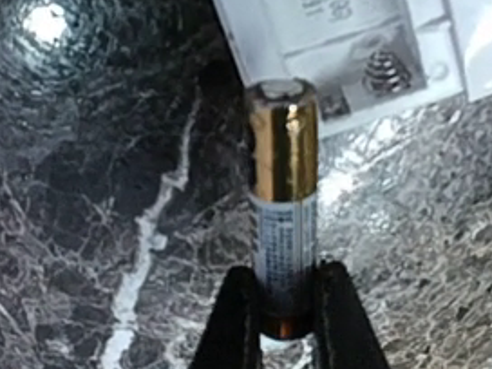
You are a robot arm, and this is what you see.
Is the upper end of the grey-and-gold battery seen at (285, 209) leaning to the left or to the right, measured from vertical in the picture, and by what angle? 1° right
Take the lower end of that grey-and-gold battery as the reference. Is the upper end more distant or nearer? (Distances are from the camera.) nearer
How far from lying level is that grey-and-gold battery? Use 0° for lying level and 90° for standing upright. 7°
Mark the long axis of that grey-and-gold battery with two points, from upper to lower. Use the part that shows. (286, 80) and (283, 339)
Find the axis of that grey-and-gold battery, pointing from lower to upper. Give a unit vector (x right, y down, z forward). [-0.01, -0.89, -0.46]
